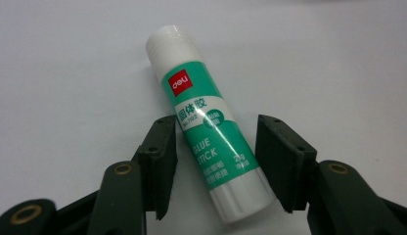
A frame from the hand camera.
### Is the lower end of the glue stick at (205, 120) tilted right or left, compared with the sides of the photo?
right

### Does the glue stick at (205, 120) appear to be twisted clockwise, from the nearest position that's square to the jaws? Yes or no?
no

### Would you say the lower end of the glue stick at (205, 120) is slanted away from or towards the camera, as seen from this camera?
towards

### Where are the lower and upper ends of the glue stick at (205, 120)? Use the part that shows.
(252, 213) and (159, 29)

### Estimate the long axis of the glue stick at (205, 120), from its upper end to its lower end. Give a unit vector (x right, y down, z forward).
x=0.43, y=0.84, z=-0.33

